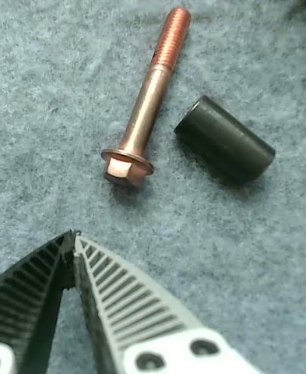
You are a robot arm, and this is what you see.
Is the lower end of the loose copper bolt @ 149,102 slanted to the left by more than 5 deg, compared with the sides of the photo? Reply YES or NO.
YES

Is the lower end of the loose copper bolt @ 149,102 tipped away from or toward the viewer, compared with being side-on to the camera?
Toward the viewer

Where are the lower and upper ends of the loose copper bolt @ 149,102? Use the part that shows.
119,183 and 183,8

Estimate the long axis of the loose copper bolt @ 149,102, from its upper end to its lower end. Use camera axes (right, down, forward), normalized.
(-0.30, 0.91, -0.27)

